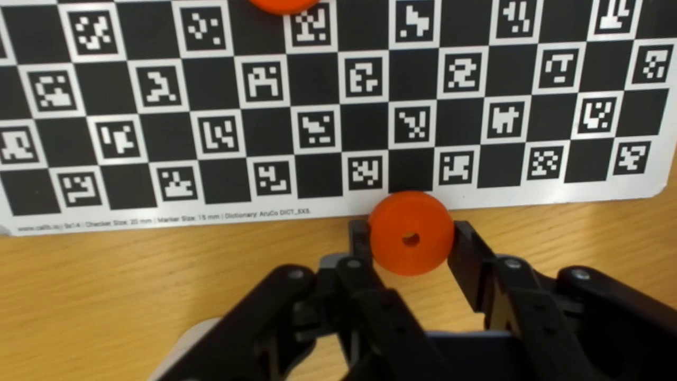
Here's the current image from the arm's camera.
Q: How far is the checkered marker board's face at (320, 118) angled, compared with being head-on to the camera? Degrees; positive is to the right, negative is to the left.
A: 1
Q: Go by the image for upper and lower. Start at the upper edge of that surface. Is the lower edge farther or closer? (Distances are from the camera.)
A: farther
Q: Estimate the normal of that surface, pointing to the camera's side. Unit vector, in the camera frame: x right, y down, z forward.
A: x=0.06, y=0.33, z=-0.94
